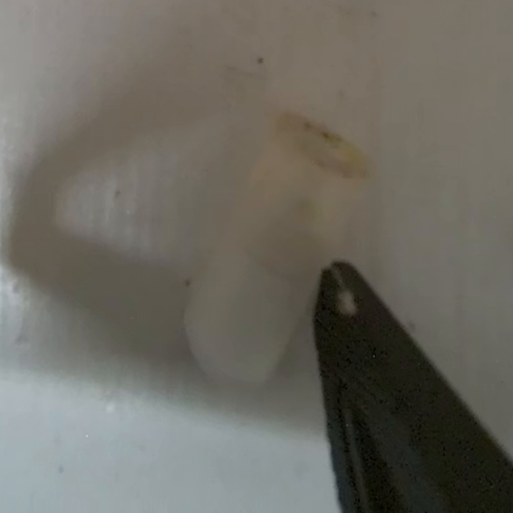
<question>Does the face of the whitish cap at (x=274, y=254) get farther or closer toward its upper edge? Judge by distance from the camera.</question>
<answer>Closer</answer>
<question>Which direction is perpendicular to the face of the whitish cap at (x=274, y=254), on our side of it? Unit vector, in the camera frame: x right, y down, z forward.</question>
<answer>(0.03, 0.48, -0.87)</answer>
